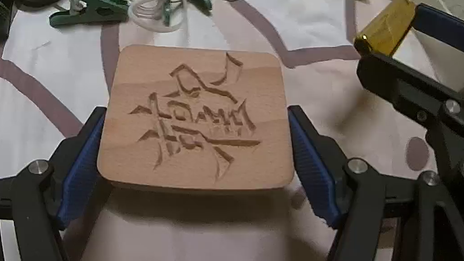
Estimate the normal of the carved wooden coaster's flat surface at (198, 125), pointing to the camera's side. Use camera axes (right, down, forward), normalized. x=0.18, y=-0.37, z=-0.91
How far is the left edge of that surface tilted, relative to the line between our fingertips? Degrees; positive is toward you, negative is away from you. 3
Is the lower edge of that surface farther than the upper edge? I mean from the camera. Nope.
